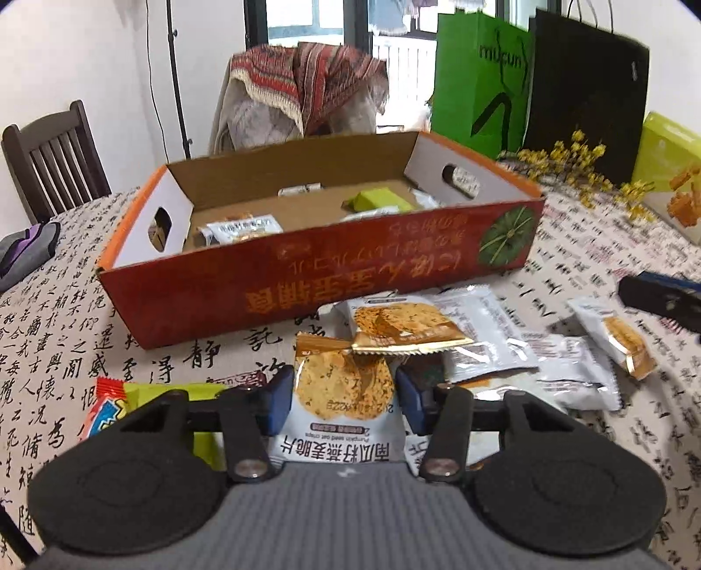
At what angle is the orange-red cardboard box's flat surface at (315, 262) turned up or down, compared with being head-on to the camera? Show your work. Normal (right, down, forward): [0.30, 0.64, -0.71]
Result: 37° down.
